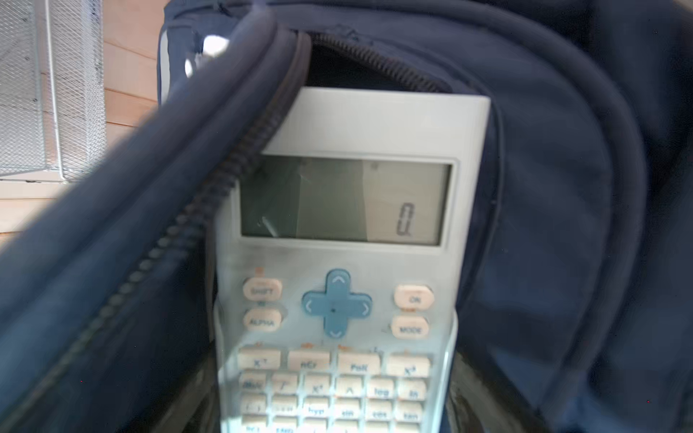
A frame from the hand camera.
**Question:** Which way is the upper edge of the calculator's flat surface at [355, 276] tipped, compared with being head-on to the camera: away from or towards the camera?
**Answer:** towards the camera

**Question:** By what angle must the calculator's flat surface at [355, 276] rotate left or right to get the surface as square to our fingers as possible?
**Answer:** turn it 2 degrees right

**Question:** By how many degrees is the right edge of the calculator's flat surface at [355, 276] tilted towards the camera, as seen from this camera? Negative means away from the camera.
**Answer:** -5

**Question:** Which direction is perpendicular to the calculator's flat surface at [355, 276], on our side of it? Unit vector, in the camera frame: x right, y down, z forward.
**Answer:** (0.05, 0.19, -0.98)

